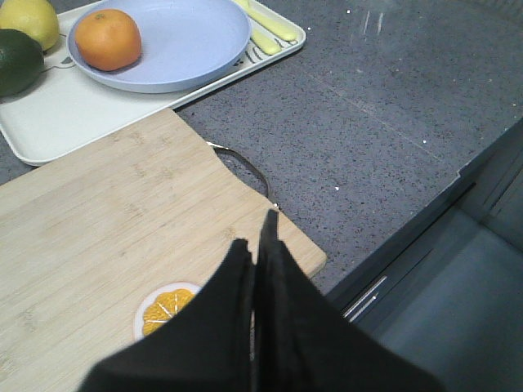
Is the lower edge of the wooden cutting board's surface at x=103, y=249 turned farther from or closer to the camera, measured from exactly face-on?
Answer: Closer to the camera
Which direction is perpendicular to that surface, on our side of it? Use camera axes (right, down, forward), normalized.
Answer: (0.02, -0.62, -0.79)
